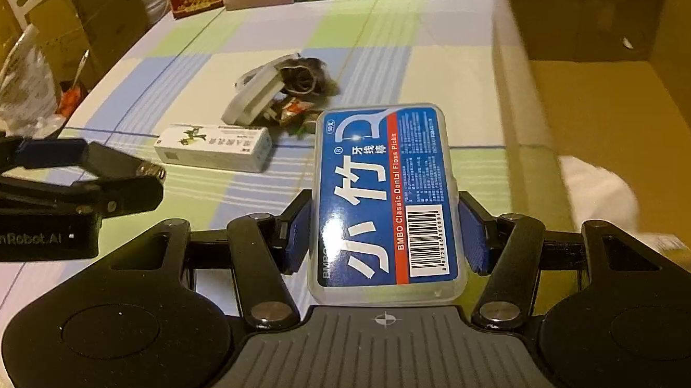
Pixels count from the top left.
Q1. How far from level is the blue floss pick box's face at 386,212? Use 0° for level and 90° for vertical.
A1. 10 degrees

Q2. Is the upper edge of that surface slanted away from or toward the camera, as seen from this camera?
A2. Away

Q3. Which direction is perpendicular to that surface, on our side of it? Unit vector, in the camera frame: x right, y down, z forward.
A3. (-0.13, -0.45, -0.88)

